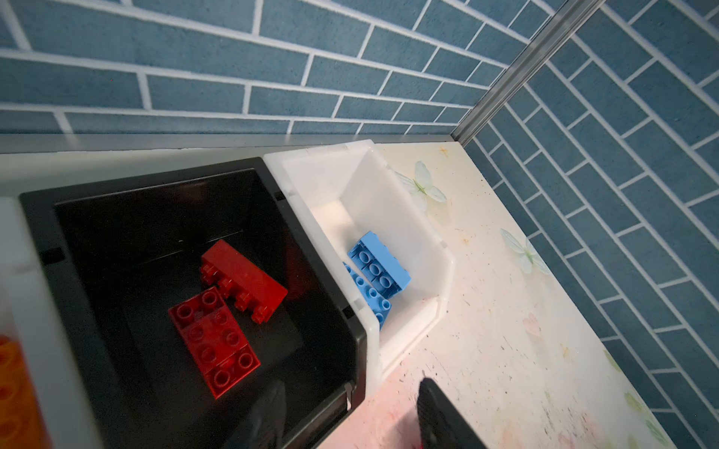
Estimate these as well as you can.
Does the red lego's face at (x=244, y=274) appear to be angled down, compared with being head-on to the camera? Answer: nope
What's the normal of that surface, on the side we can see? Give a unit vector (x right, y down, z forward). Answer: x=0.42, y=-0.47, z=-0.78
